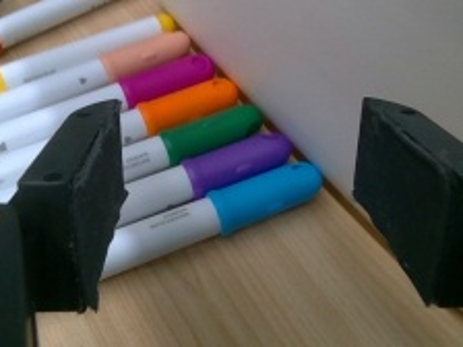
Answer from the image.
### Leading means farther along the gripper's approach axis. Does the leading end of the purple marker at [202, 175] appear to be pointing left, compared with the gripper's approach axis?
no

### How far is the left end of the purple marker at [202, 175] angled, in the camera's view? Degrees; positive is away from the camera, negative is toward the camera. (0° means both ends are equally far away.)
-13

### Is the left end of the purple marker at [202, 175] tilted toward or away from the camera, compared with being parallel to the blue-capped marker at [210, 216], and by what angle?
1° away from the camera

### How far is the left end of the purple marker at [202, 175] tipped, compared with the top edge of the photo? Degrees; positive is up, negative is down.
-21

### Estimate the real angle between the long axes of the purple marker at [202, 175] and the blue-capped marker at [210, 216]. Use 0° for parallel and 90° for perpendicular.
2°

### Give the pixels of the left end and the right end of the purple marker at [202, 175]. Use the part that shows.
[113, 209] and [289, 141]

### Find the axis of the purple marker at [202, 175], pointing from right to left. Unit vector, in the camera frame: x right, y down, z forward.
[-0.89, 0.35, -0.28]

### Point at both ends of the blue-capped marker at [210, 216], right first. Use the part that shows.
[320, 175] and [96, 258]

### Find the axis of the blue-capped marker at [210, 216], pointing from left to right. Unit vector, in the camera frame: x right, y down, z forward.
[0.90, -0.32, 0.30]

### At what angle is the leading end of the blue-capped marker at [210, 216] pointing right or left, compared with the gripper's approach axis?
69° right

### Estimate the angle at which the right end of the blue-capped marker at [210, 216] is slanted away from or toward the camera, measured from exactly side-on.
14° away from the camera

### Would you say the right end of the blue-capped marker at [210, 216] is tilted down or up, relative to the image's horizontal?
up

